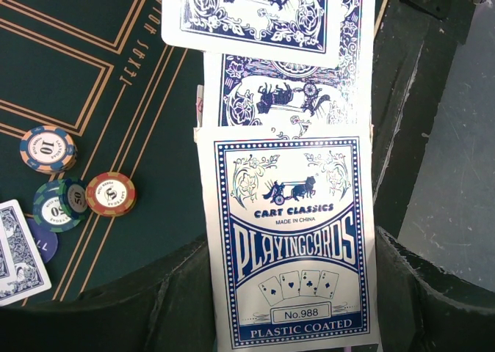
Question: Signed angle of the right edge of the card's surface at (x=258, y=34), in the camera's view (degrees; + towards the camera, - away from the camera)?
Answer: -7

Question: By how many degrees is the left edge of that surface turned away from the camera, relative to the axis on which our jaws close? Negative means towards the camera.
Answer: -15

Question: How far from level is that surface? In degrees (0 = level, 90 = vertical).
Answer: 3 deg.

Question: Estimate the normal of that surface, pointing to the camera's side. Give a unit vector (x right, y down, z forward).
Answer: [0.06, 0.00, -1.00]

